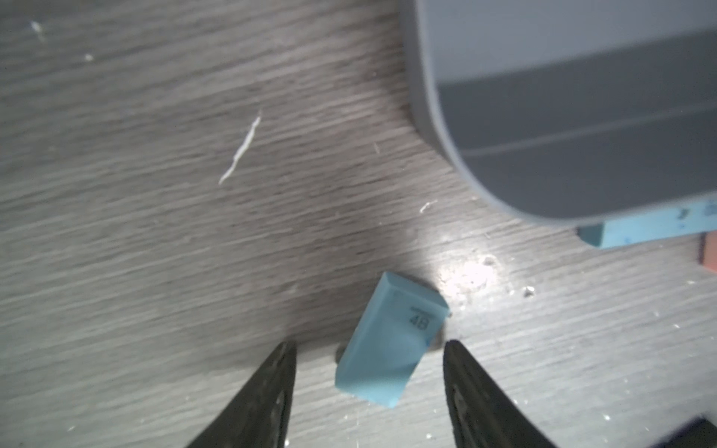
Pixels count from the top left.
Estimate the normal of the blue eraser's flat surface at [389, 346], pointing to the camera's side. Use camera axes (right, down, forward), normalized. [-0.02, 0.23, -0.97]
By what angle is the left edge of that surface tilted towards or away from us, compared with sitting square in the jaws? 0°
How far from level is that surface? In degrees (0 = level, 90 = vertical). 5°
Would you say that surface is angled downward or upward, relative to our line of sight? down
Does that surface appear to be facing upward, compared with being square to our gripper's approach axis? yes
